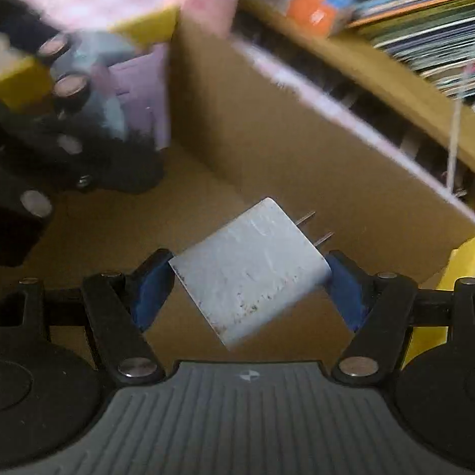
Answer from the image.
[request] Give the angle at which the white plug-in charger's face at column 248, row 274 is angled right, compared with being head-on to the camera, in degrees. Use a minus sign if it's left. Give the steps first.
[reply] Normal (right, down, forward): (-0.07, -0.42, -0.90)
Result: -3
